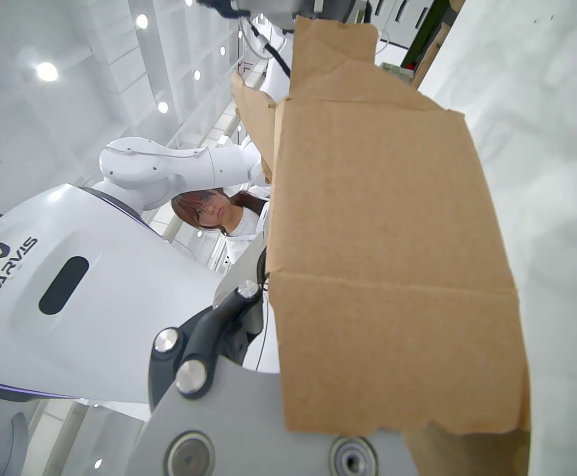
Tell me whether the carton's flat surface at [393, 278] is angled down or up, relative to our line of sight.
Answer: up
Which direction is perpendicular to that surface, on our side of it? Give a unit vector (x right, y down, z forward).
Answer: (0.02, -0.37, -0.93)
